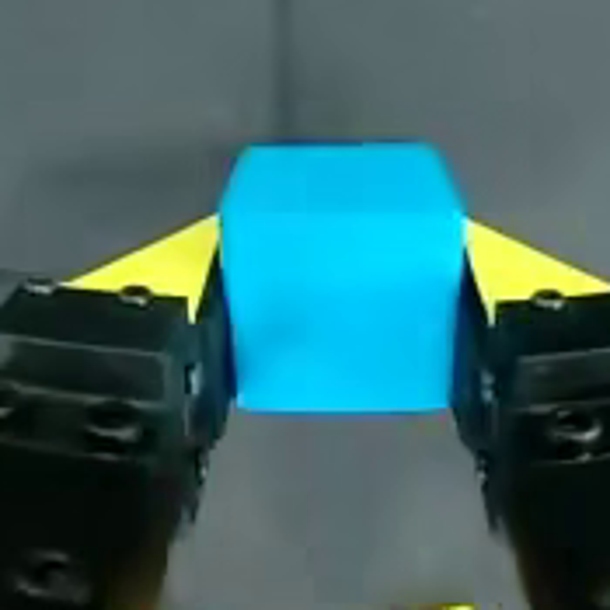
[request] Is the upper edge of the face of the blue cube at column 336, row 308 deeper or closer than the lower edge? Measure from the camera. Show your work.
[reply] Normal (right, down, forward): (-0.04, 0.51, -0.86)
Result: closer
